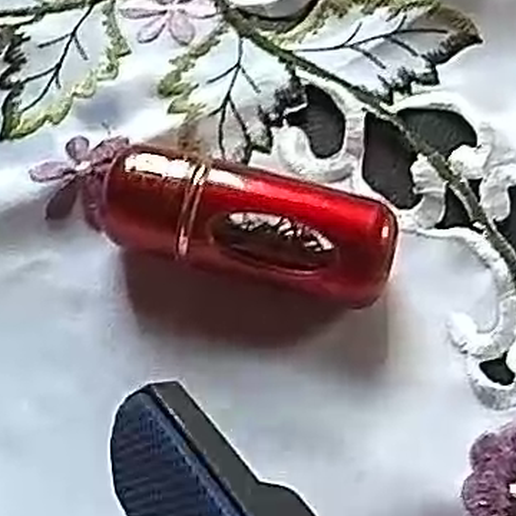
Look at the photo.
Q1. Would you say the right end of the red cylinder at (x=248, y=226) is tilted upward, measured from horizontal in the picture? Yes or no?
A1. No.

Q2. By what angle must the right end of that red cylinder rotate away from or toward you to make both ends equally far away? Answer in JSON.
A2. {"turn": "away", "degrees": 6}

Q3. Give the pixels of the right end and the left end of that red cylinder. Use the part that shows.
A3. (x=391, y=267) and (x=103, y=185)

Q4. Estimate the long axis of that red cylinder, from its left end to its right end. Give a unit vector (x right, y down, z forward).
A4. [0.96, 0.28, -0.08]

